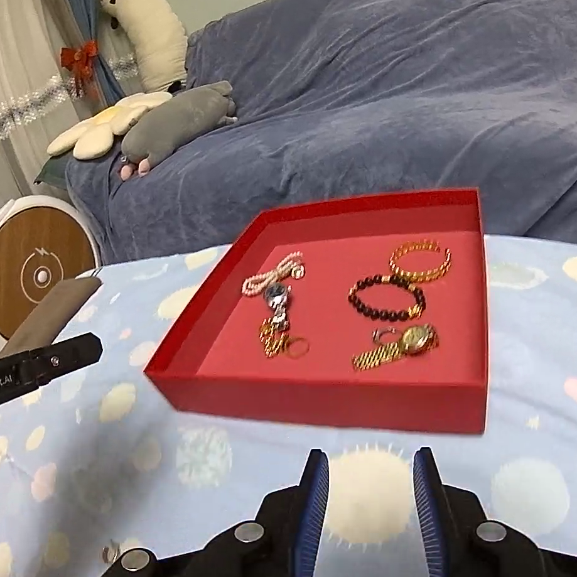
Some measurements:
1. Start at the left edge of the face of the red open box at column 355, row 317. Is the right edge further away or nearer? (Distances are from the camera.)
nearer
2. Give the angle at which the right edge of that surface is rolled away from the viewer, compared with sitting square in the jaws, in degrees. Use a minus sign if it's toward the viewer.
-12
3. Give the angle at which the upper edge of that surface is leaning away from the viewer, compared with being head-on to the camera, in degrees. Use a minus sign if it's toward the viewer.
48
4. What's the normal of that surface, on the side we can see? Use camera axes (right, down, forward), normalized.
[-0.33, -0.77, -0.54]
